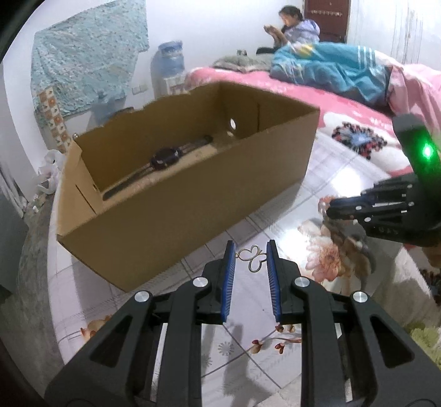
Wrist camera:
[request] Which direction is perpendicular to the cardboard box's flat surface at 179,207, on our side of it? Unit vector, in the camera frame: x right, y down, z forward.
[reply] x=0.57, y=0.60, z=-0.56
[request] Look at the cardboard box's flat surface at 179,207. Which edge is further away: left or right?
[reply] right
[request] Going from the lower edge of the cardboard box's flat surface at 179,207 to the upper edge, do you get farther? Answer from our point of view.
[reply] no
